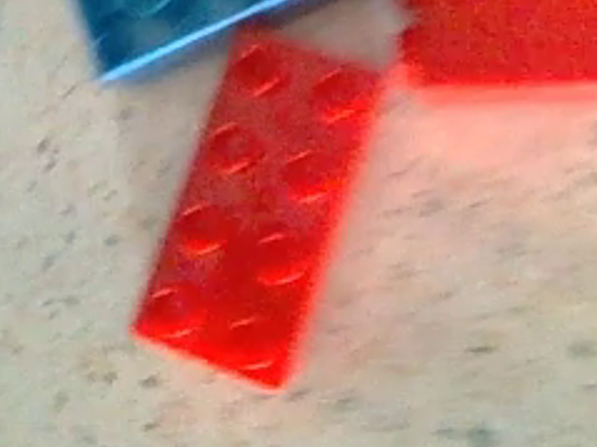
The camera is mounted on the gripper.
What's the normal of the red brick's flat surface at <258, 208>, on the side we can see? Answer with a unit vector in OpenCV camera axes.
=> [-0.12, -0.03, -0.99]
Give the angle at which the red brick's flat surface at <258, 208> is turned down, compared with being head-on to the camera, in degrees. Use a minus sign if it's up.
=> -3
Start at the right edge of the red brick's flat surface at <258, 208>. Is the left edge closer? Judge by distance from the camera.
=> No.
